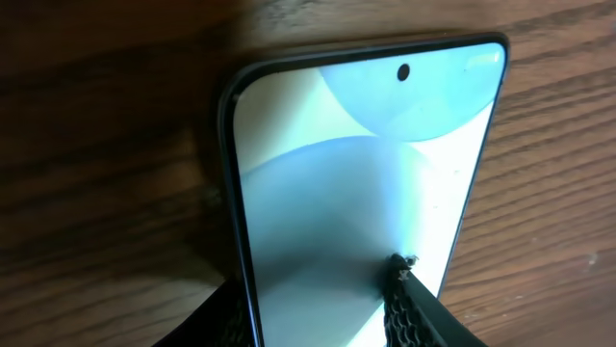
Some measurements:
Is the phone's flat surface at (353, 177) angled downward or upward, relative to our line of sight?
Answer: Down
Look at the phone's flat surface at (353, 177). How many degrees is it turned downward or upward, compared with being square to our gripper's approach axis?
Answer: Down by 1°
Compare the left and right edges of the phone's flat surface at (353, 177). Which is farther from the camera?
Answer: Right
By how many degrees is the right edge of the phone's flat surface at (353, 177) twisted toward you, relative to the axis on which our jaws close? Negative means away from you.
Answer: -21
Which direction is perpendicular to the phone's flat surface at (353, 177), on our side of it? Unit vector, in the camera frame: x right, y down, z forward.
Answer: x=0.35, y=0.43, z=-0.83
